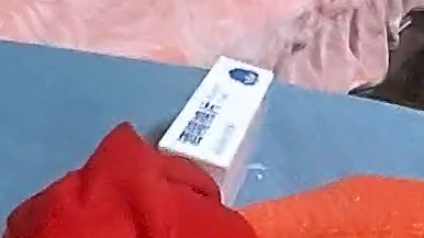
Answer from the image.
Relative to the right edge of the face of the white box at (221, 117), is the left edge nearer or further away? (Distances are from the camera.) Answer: Nearer.
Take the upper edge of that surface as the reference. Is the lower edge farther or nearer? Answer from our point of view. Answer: Nearer.
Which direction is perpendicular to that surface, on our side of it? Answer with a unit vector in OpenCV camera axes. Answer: (0.22, -0.84, -0.50)
